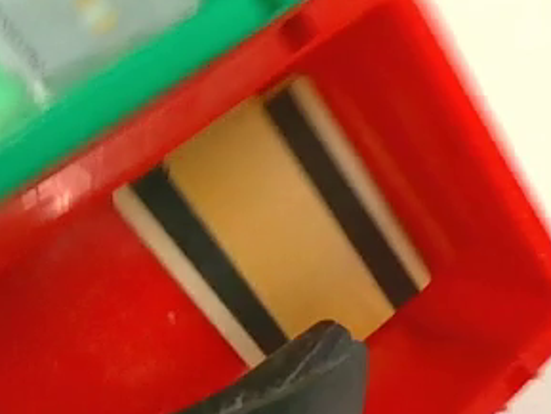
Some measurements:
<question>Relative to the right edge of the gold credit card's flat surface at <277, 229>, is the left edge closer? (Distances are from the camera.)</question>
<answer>yes</answer>
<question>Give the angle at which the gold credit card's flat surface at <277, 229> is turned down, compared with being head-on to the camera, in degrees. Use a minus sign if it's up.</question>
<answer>6</answer>
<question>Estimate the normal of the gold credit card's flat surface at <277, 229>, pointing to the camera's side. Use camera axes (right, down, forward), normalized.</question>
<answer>x=0.27, y=0.08, z=-0.96</answer>
